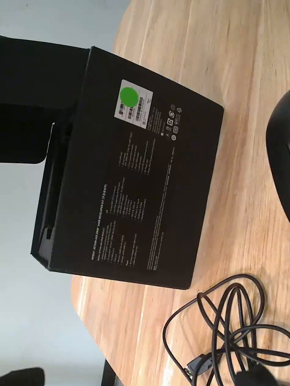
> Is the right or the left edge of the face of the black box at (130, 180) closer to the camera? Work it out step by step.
Normal (right, down, forward): x=0.44, y=-0.12, z=-0.89
Result: Left
